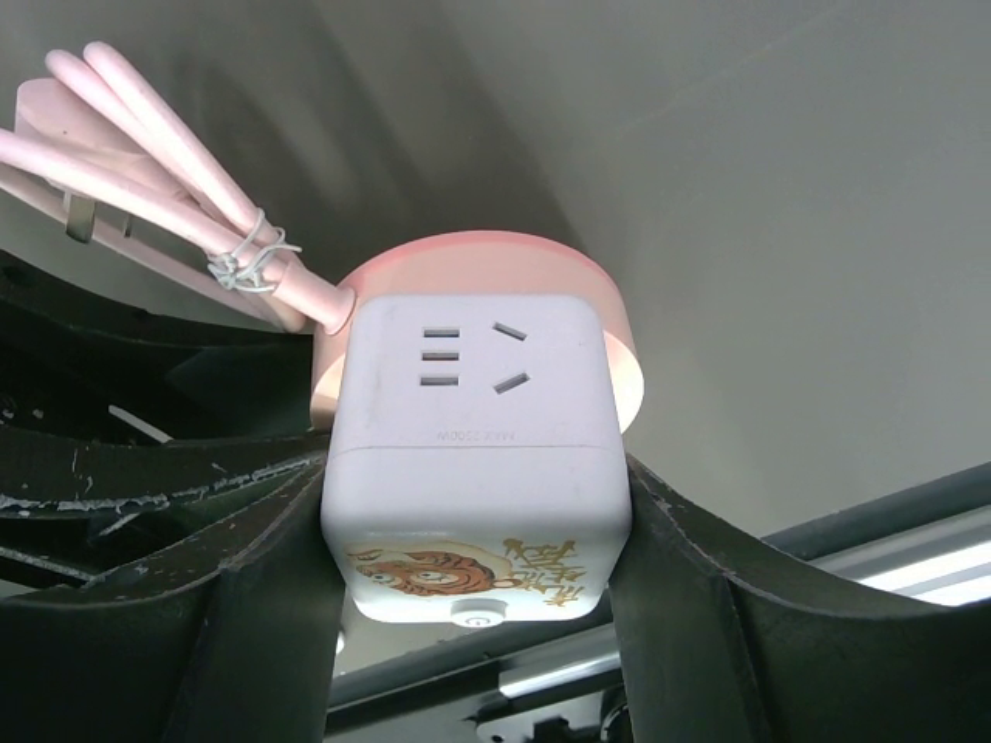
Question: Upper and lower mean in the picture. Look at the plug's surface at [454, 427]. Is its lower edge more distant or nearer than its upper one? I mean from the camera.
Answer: Nearer.

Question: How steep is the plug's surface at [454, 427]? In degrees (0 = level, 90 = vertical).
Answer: 64°.

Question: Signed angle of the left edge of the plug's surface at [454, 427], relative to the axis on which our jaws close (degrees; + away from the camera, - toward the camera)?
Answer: 2

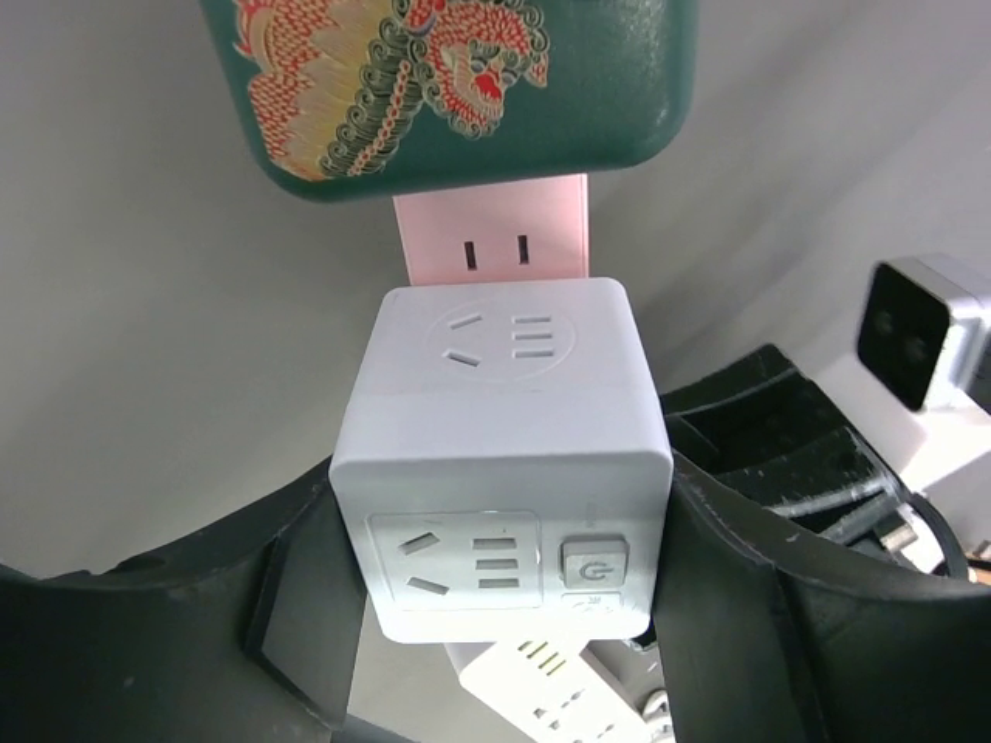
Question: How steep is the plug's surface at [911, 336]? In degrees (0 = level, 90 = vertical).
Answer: 70°.

